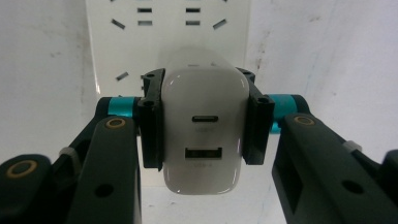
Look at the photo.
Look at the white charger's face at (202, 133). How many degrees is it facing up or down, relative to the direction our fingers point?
Down by 1°
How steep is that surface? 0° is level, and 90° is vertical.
0°
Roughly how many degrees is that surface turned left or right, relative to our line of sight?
Right by 6°
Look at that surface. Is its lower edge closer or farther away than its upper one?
Farther away
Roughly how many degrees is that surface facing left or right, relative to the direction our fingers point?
0°
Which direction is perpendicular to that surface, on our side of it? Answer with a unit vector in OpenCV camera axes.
x=0.09, y=0.37, z=-0.93
